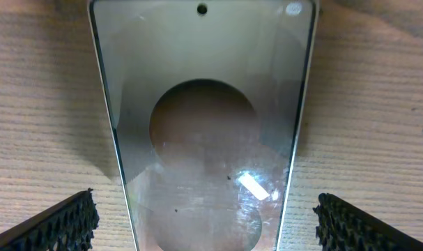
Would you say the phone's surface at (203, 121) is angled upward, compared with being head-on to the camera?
Nope.
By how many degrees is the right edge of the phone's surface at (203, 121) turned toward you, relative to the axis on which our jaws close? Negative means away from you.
-1
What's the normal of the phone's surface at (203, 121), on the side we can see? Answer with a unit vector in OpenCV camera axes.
(0.02, 0.40, -0.92)
